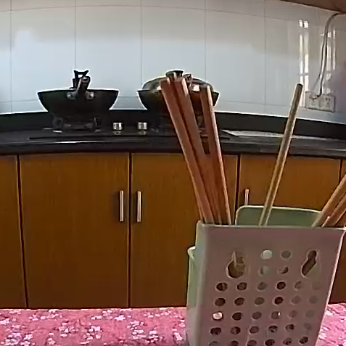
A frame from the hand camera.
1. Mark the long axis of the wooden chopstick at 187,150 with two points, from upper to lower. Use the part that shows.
163,78 and 209,222
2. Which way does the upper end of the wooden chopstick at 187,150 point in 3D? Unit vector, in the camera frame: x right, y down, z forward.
[-0.28, -0.84, -0.47]
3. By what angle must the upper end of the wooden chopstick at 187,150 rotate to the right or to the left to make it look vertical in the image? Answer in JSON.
{"turn": "right", "degrees": 17}
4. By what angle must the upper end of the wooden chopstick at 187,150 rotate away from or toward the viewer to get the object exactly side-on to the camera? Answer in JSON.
{"turn": "away", "degrees": 27}
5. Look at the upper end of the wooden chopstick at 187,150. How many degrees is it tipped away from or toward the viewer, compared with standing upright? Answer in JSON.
{"direction": "toward", "degrees": 23}
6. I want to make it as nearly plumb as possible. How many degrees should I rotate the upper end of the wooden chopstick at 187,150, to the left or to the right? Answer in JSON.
{"turn": "right", "degrees": 19}
